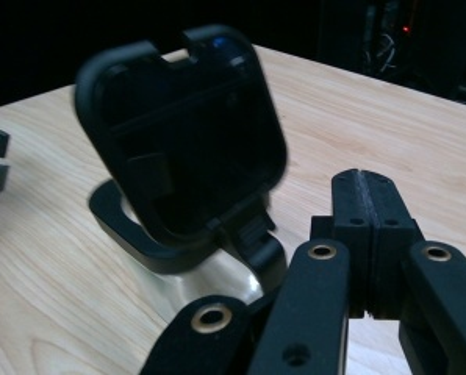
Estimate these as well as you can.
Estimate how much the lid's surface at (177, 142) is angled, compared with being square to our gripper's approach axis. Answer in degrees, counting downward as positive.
-1

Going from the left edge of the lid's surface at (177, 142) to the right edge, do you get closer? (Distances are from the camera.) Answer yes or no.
no

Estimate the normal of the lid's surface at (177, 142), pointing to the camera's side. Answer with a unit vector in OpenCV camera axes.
(0.48, 0.22, -0.85)

